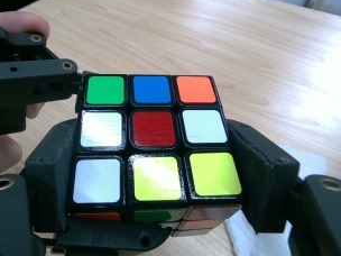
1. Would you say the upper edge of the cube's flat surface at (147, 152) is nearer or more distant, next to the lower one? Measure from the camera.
more distant
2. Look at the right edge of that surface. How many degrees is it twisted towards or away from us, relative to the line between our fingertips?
0°
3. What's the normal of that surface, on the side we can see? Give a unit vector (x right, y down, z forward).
(0.15, -0.56, -0.81)
